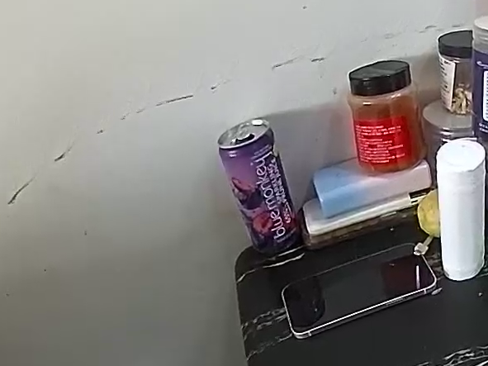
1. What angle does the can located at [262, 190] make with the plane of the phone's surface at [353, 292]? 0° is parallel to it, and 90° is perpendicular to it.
87 deg
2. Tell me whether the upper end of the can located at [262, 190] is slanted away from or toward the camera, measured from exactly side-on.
toward
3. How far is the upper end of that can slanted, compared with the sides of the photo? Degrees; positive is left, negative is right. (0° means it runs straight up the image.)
16
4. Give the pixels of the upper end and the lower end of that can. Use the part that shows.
[244, 121] and [282, 258]
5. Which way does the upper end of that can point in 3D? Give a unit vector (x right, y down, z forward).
[-0.28, -0.84, -0.46]
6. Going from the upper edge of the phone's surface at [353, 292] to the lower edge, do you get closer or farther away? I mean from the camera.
closer
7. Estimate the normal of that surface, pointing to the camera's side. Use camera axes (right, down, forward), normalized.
[-0.31, -0.81, -0.50]
